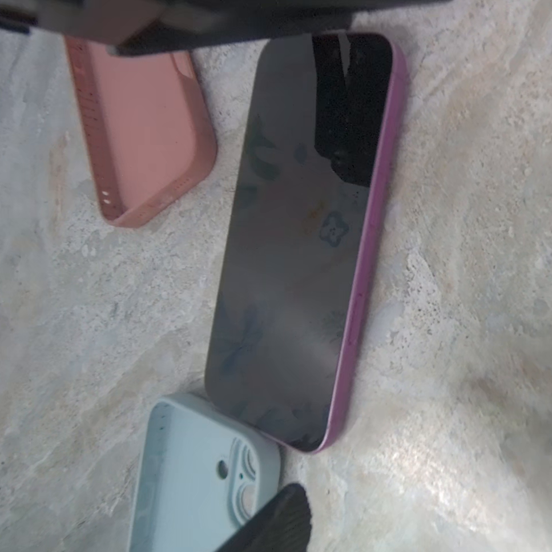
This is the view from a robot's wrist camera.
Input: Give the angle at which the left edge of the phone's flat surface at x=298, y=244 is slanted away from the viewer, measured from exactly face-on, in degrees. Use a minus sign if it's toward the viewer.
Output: 46
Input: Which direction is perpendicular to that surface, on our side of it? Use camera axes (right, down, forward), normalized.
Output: [-0.75, -0.03, -0.66]
